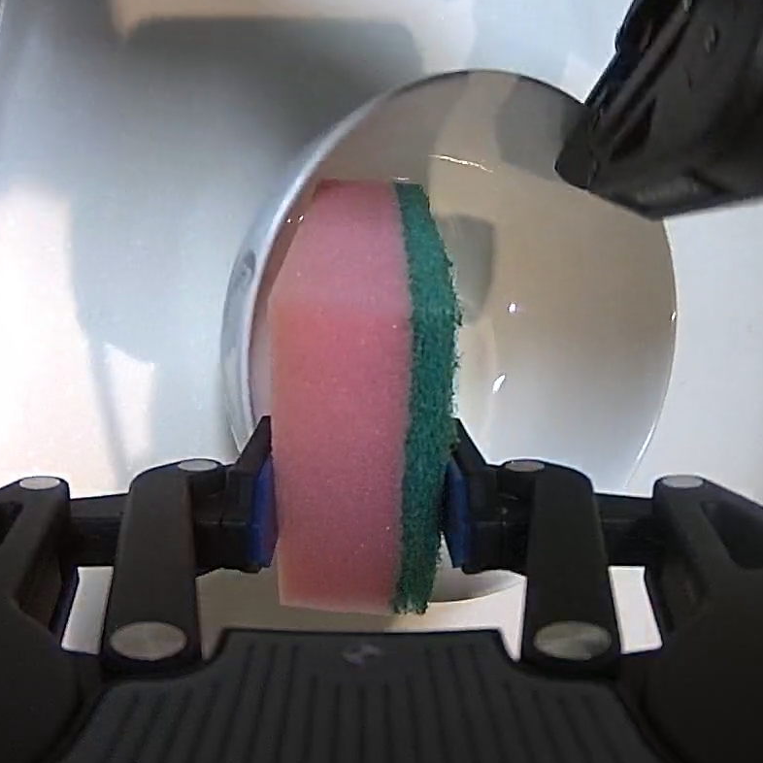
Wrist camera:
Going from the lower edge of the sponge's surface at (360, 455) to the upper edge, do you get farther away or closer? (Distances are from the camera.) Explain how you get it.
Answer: Normal (right, down, forward): [-0.06, 0.31, -0.95]
Result: Closer
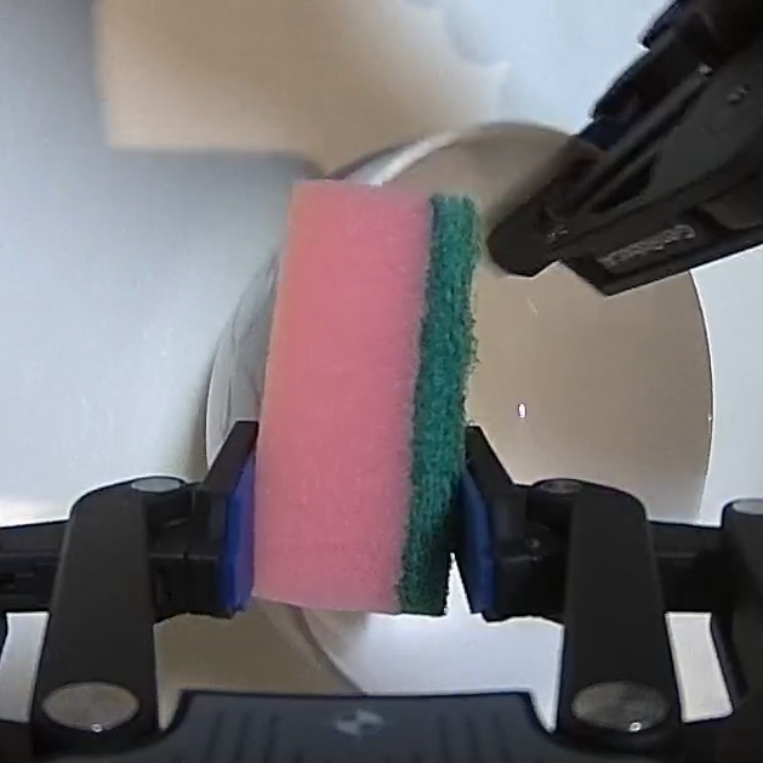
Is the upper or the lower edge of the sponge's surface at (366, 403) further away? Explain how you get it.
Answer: Normal (right, down, forward): [-0.02, -0.18, -0.98]
Result: The upper edge
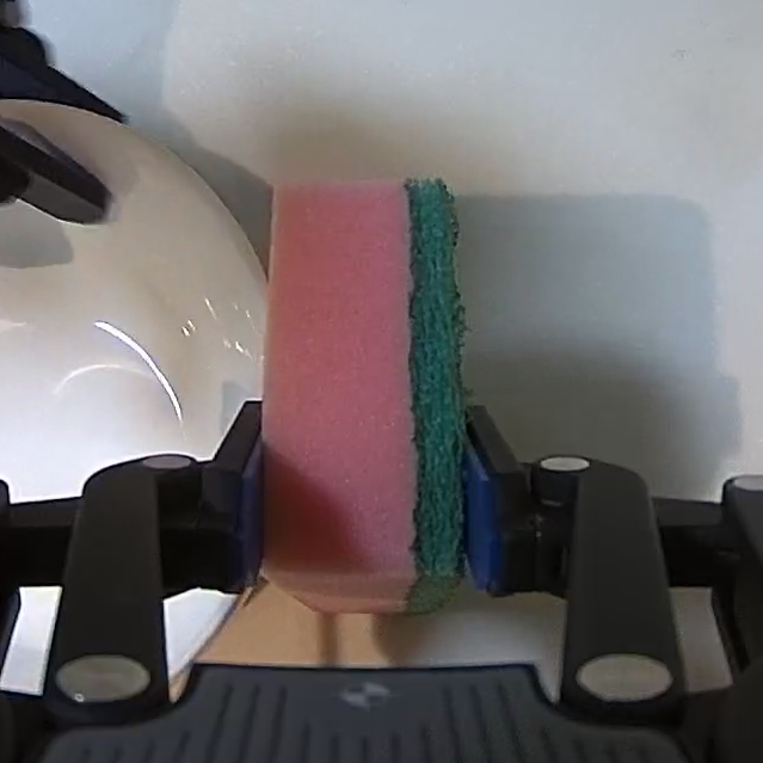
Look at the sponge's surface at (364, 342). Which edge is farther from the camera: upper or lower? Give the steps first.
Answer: Normal (right, down, forward): [-0.01, -0.32, -0.95]
Result: The upper edge
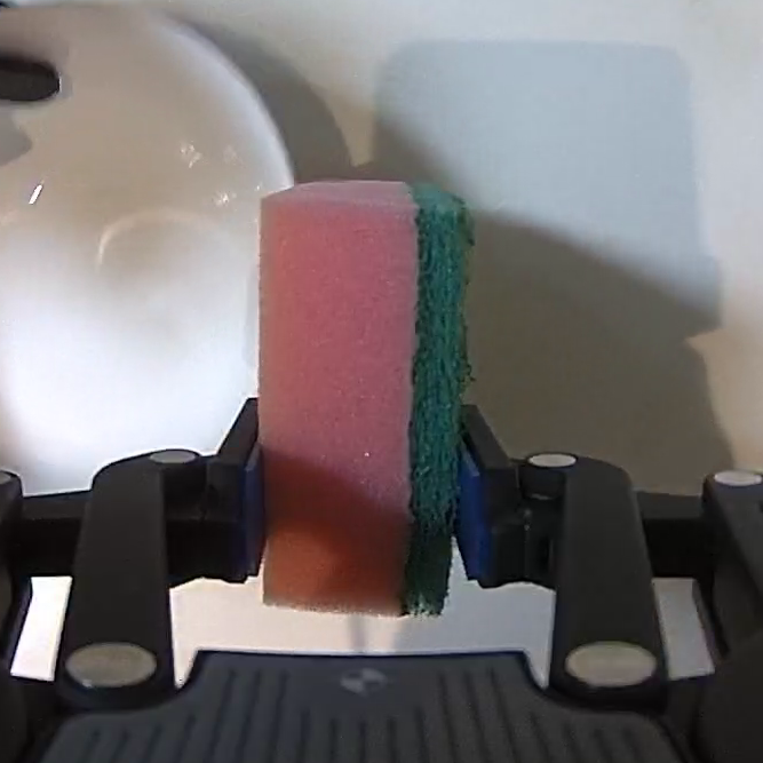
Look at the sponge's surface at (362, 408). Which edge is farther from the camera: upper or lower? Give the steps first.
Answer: Normal (right, down, forward): [-0.03, 0.16, -0.99]
Result: The lower edge
